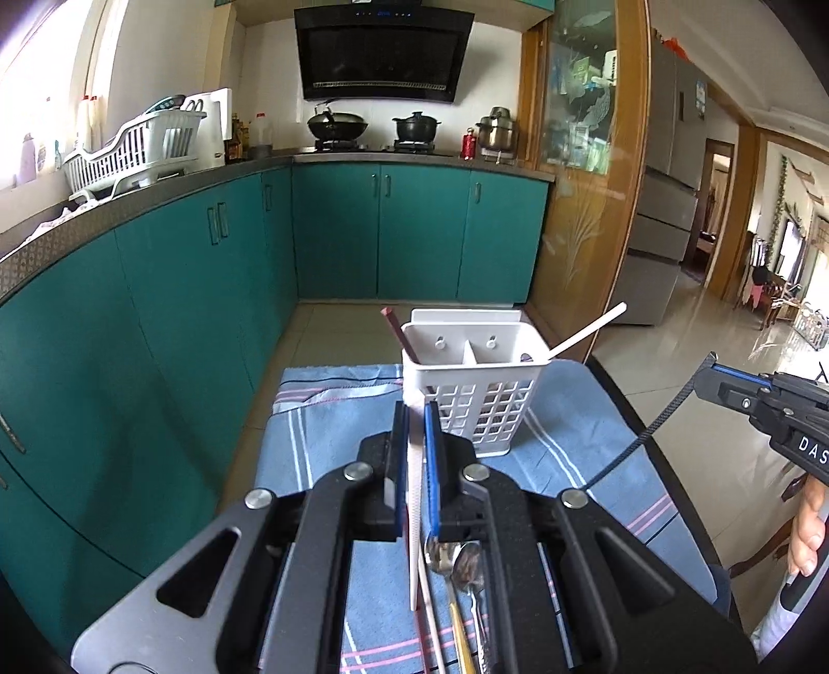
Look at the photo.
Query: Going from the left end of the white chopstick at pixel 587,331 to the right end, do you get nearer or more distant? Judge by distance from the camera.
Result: nearer
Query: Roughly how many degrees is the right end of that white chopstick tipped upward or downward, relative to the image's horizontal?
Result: up by 33°
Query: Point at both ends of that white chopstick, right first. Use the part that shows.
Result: 626,304 and 547,357
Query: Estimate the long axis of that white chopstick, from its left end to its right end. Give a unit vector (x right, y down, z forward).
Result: [0.49, -0.48, -0.73]
